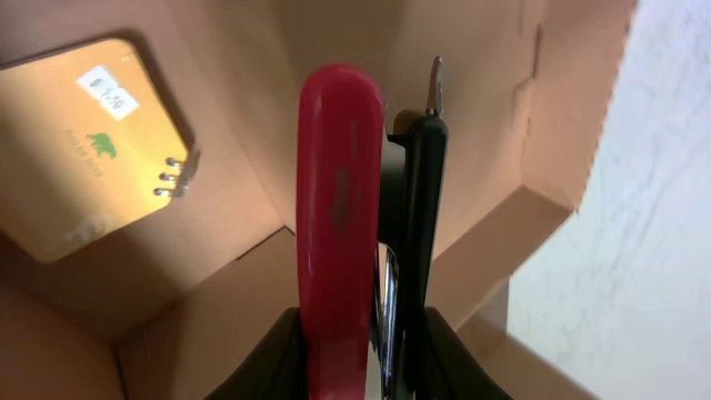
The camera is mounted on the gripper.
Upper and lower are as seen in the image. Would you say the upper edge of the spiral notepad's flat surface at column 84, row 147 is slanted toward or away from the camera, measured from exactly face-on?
toward

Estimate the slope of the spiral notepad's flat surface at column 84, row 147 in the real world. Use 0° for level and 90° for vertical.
3°

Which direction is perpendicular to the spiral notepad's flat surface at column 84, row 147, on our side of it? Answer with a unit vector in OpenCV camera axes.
[0.57, 0.43, -0.70]

